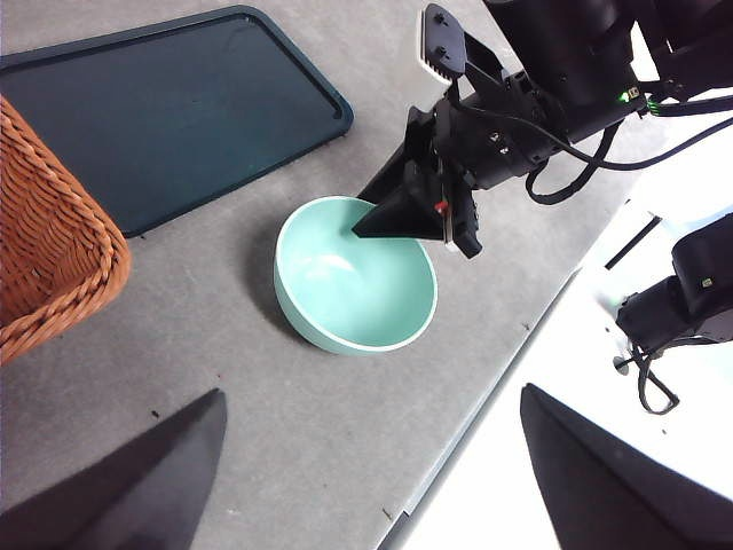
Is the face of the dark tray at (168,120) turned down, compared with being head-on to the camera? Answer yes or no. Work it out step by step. Normal (right, down, forward): (0.43, -0.47, -0.78)
Result: no
